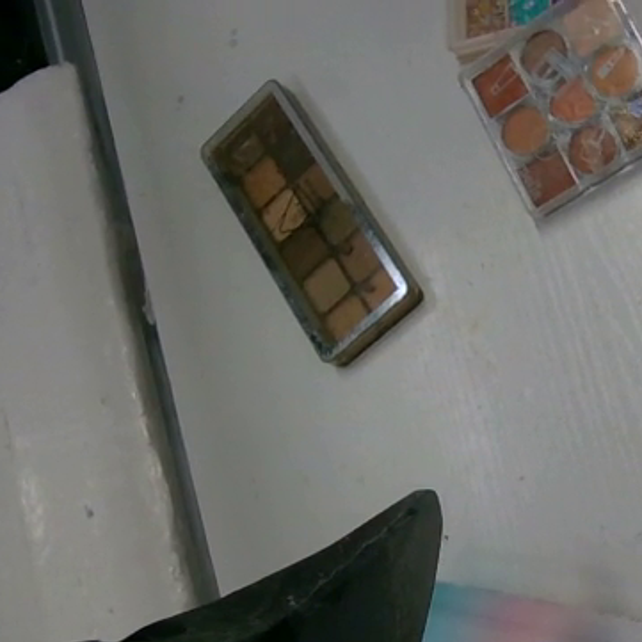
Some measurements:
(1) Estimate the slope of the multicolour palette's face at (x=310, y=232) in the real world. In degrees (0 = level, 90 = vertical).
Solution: 0°
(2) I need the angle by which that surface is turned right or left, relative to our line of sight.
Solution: left by 39°
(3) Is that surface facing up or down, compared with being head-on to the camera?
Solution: up
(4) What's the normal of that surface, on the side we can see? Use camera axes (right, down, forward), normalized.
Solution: [-0.60, -0.18, -0.78]
